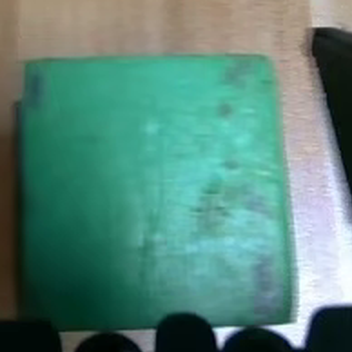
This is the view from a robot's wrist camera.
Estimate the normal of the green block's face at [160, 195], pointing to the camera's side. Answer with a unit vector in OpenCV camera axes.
[0.15, -0.08, -0.98]
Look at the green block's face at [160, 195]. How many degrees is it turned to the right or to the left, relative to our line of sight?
8 degrees to the right
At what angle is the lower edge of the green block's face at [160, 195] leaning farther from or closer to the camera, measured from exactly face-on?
3 degrees closer to the camera
